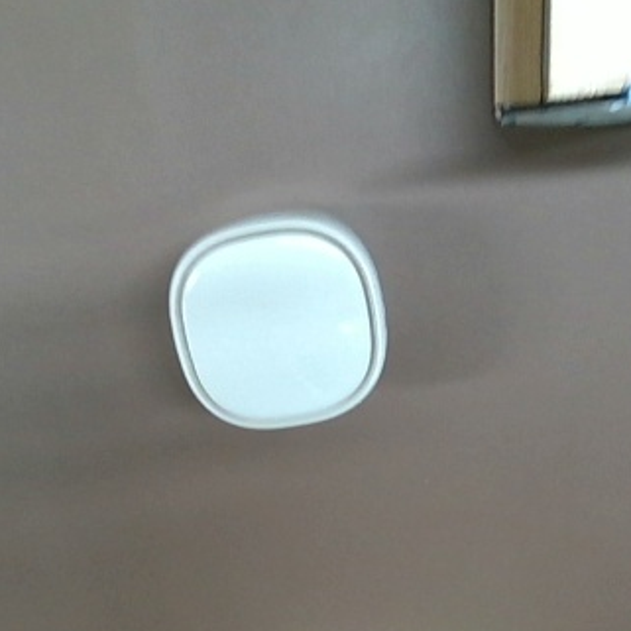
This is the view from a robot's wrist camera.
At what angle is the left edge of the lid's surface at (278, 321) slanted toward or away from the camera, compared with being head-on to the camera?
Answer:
Away by 6 degrees
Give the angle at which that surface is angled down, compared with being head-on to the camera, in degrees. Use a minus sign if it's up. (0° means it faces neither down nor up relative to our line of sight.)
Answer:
11
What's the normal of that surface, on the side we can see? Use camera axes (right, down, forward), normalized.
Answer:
[-0.05, 0.18, -0.98]
